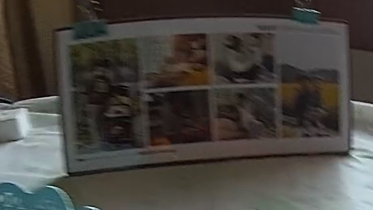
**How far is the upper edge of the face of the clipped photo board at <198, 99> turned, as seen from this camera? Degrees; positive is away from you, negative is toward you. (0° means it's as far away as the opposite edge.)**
1

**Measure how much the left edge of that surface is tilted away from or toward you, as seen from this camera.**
7° toward

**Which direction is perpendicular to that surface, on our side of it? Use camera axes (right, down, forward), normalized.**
[0.09, -0.01, -1.00]

